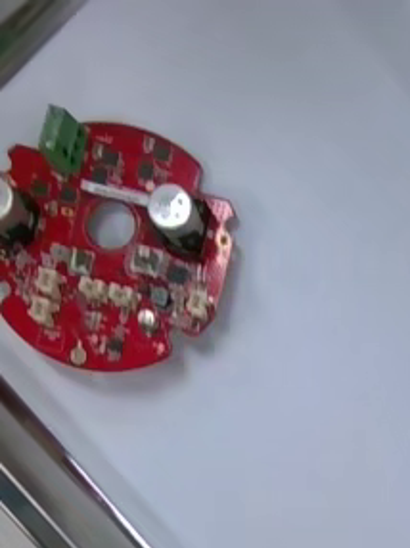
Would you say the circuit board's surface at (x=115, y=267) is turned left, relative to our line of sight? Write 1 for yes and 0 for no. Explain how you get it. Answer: Normal (right, down, forward): x=-0.26, y=-0.36, z=-0.89
Result: 1
